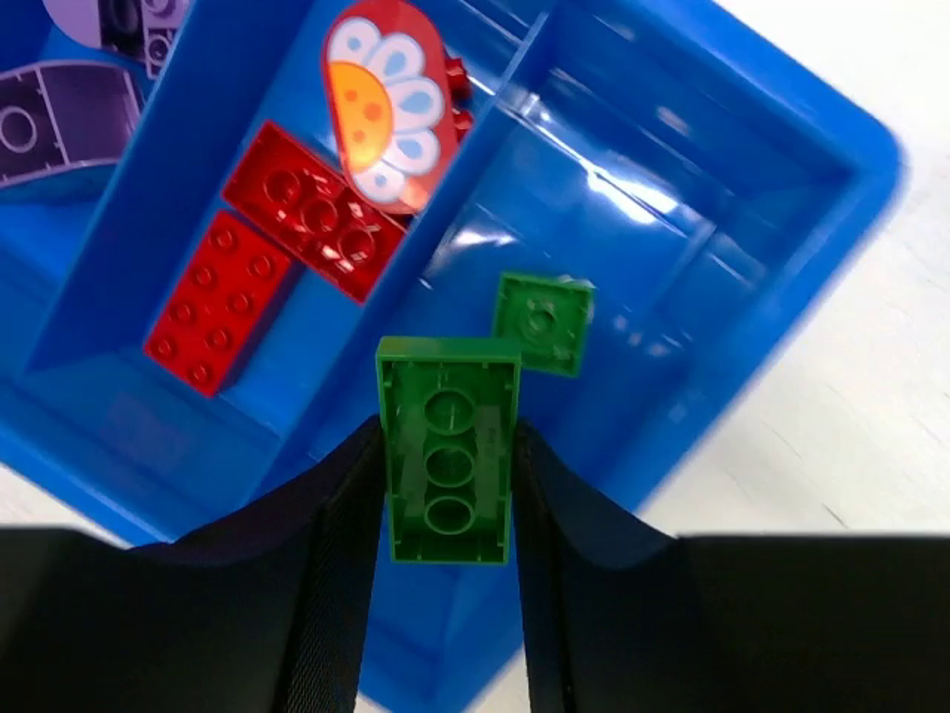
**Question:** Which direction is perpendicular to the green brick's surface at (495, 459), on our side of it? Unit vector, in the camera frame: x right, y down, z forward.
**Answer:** [0.00, 0.37, -0.93]

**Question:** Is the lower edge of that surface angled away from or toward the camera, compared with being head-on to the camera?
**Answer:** away

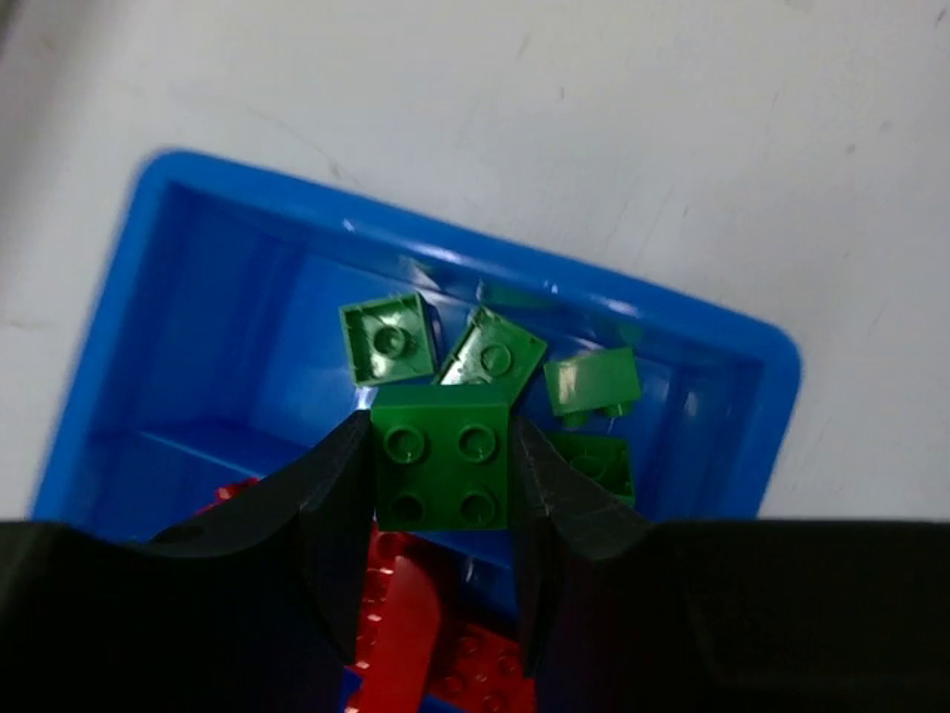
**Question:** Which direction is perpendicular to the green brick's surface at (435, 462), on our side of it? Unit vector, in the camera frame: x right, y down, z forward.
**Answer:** [0.00, 0.13, -0.99]

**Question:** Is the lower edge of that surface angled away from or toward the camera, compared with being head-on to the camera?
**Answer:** away

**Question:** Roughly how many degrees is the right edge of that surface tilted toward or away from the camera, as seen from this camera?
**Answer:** 4 degrees toward

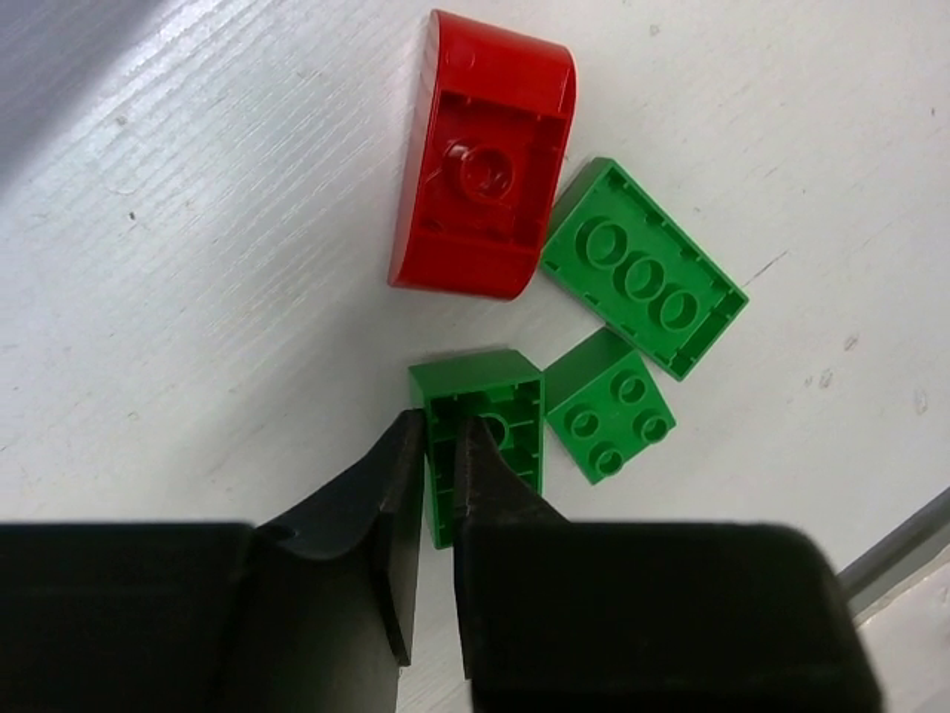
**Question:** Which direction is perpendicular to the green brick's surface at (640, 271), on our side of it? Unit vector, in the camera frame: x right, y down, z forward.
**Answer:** [0.27, 0.34, -0.90]

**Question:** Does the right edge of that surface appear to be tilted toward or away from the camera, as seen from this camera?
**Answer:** away

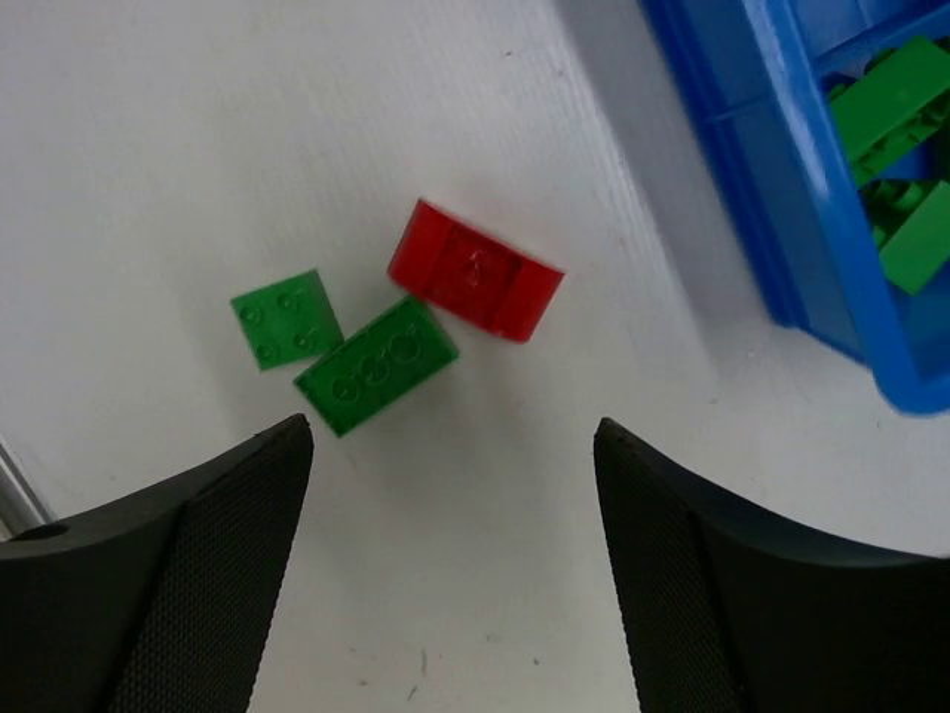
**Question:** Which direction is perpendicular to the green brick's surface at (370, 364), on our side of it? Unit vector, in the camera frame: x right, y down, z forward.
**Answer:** [-0.07, 0.28, -0.96]

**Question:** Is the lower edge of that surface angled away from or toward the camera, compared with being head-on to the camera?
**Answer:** away

